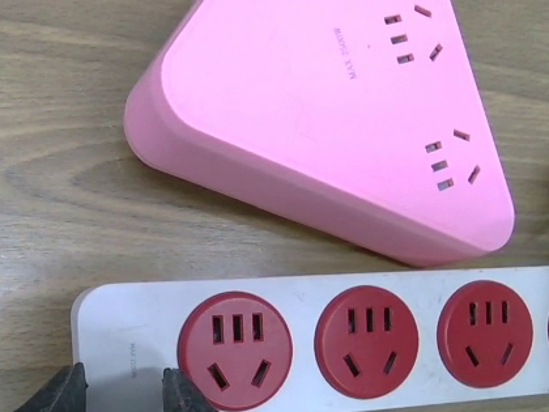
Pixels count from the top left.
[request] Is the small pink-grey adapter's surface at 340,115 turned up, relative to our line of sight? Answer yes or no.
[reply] yes
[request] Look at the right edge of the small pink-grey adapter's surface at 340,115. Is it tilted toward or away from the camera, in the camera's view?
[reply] away
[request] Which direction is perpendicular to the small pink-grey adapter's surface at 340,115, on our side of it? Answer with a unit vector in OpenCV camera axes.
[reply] x=0.55, y=-0.23, z=-0.80
